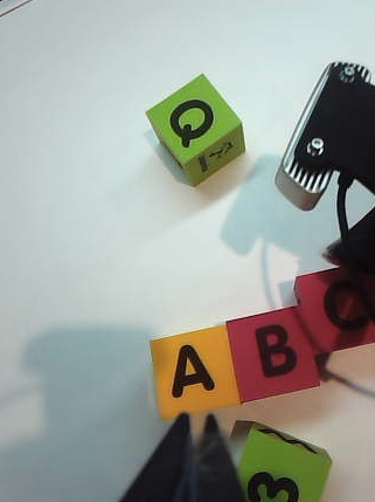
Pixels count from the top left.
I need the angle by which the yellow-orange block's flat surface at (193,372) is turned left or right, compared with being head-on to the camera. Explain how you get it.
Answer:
Normal (right, down, forward): x=-0.17, y=-0.23, z=-0.96
Result: 9 degrees left
